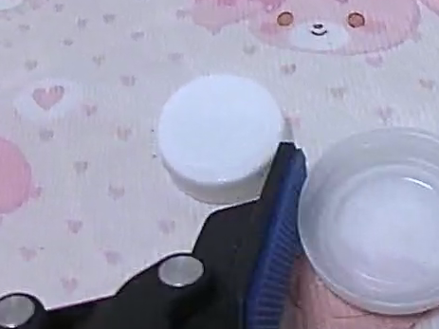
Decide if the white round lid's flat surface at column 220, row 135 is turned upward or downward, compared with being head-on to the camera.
up
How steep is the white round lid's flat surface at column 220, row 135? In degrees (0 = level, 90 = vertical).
2 degrees
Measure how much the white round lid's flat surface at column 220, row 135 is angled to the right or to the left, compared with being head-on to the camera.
15 degrees left
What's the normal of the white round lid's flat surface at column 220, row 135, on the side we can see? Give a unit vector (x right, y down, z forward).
[-0.22, -0.47, -0.85]
